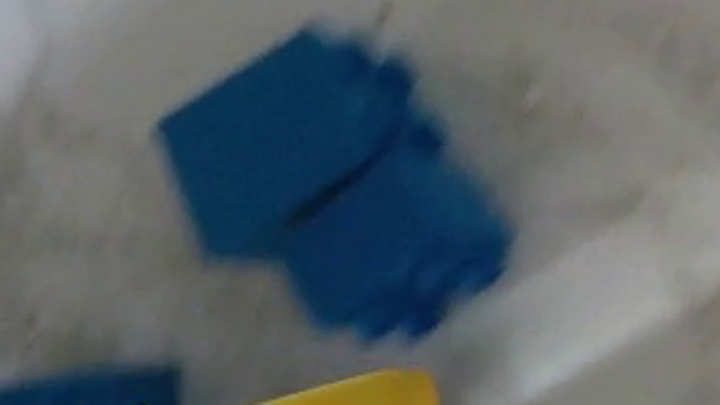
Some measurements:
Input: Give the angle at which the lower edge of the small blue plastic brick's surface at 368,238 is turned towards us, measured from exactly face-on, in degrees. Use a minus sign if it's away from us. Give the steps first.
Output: Normal (right, down, forward): x=-0.49, y=-0.13, z=-0.86
Result: 6
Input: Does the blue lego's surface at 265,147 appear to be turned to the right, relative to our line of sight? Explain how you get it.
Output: Normal (right, down, forward): x=-0.51, y=-0.13, z=-0.85
Result: no
